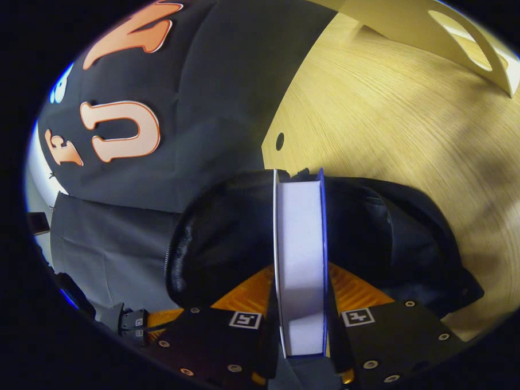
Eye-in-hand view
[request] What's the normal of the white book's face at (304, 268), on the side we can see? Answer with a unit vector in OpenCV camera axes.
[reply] [-0.18, -0.24, -0.95]
